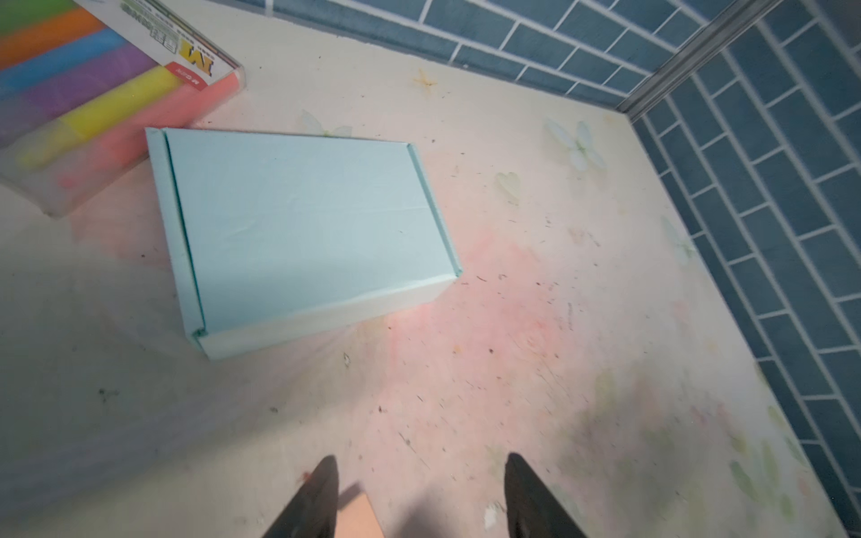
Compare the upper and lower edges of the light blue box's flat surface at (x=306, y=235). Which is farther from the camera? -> Upper.
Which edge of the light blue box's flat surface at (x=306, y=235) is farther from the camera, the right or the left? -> Right.
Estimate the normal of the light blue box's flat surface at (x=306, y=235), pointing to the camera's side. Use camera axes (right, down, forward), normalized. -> [0.46, -0.40, -0.79]
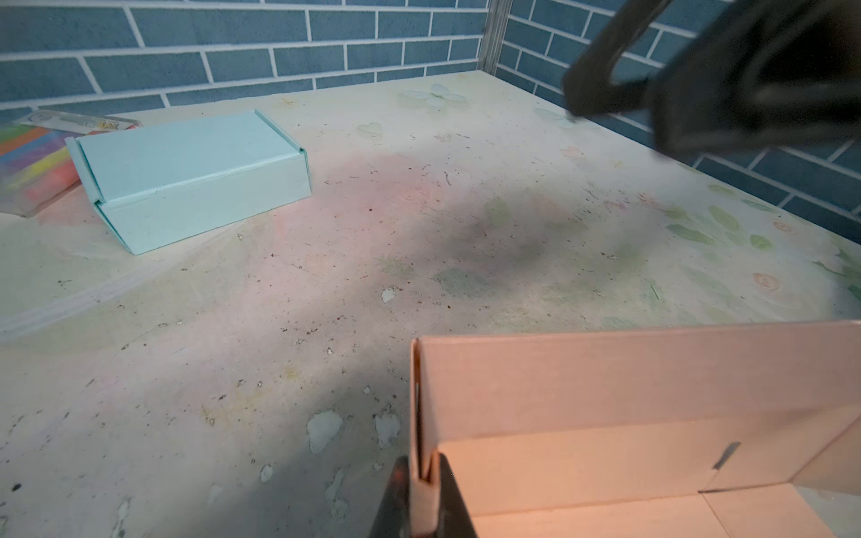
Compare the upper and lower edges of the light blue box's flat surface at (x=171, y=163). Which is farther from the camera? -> Upper.
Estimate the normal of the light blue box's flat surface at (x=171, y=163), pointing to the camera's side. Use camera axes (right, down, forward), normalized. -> [0.15, -0.71, -0.69]
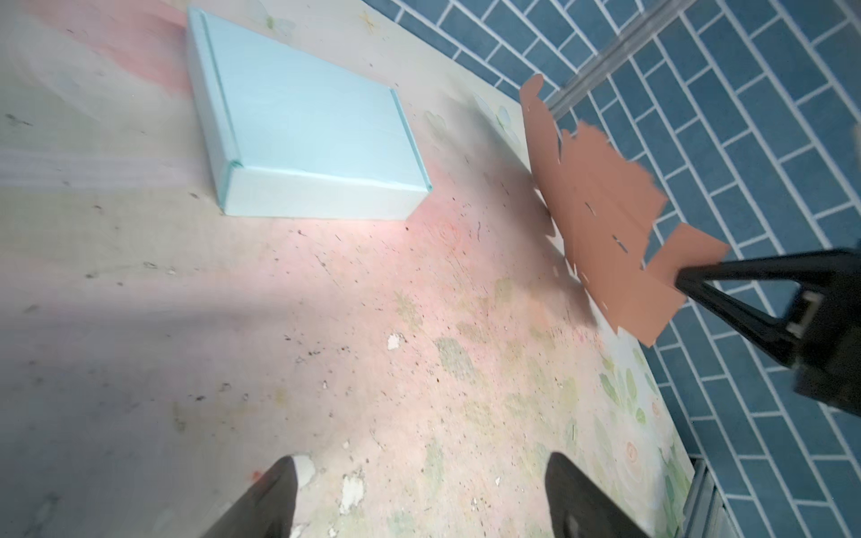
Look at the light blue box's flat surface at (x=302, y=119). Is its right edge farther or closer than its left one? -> Farther.
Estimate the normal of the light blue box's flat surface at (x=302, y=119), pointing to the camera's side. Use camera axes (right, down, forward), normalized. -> [0.63, -0.41, -0.66]
